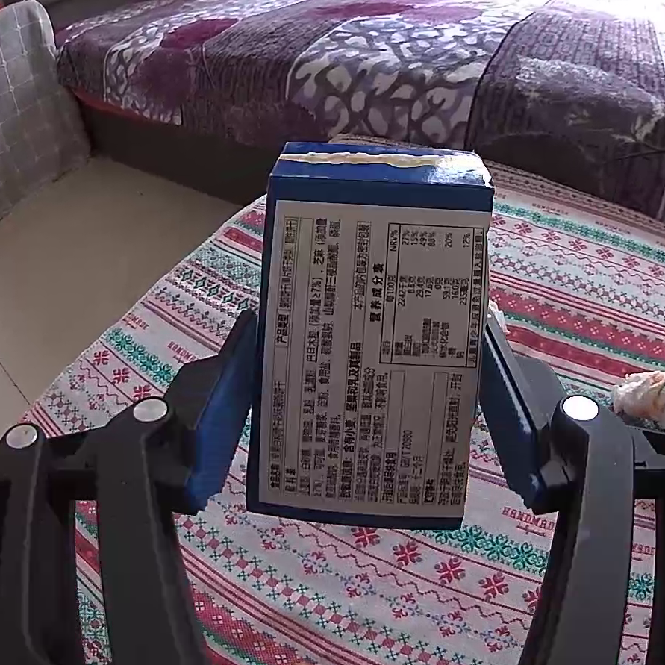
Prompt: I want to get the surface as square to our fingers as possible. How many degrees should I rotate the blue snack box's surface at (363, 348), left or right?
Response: Turn it right by 3°

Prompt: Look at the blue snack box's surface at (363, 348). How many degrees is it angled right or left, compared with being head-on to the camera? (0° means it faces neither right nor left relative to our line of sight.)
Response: Left by 2°

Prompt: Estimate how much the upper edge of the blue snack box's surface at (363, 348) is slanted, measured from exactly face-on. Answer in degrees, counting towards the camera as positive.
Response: 5

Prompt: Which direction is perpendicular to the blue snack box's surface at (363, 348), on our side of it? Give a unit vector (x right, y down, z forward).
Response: (-0.11, 0.06, -0.99)

